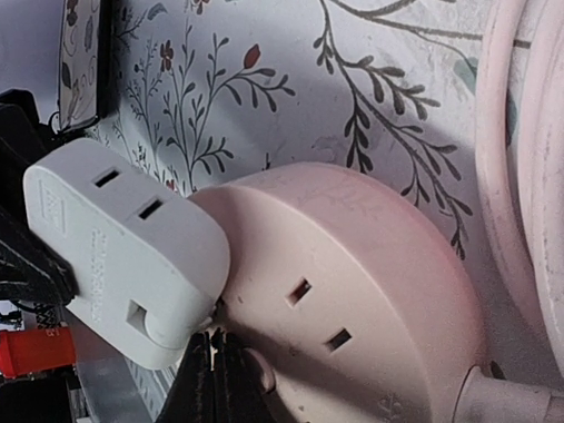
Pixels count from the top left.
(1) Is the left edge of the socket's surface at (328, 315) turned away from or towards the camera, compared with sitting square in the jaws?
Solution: Away from the camera
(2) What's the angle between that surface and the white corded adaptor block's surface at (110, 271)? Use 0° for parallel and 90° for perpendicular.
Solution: 26 degrees
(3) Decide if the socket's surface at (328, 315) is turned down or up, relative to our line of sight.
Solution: Down
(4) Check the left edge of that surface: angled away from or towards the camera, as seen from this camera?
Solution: Away from the camera
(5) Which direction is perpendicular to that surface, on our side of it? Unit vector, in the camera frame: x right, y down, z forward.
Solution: (-0.66, 0.23, -0.72)
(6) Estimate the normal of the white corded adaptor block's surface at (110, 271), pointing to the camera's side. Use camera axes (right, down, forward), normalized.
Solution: (-0.32, 0.52, -0.80)
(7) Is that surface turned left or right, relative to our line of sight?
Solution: Left
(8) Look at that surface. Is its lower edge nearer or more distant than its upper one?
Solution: More distant
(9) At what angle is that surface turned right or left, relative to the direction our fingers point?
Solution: 28 degrees left
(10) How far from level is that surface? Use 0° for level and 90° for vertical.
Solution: 36 degrees
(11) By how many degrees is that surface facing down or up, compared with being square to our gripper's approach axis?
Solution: 1 degree down
